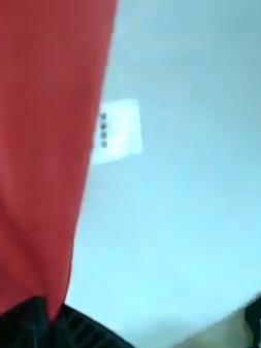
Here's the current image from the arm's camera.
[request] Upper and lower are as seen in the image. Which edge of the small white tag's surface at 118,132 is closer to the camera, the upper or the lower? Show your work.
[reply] Normal (right, down, forward): (0.23, 0.34, -0.91)
Result: The upper edge.
